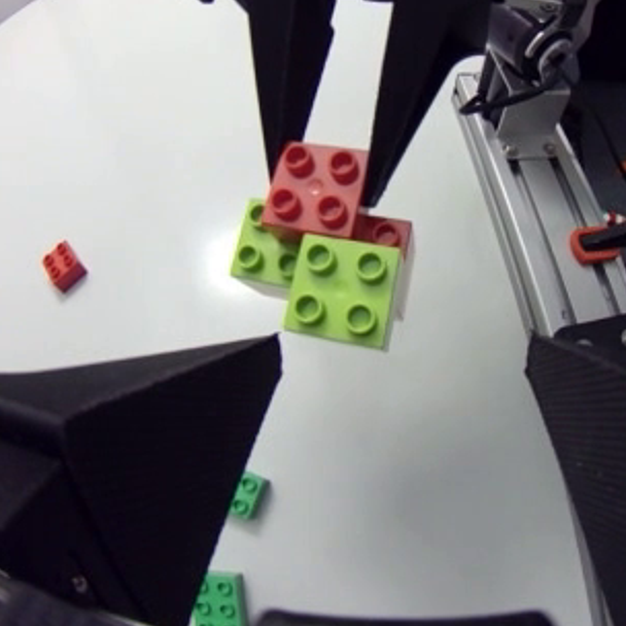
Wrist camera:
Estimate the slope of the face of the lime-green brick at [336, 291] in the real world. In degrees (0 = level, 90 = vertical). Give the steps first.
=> Normal (right, down, forward): (-0.23, -0.15, -0.96)
Up: (-0.07, -0.39, -0.92)
Result: 17 degrees
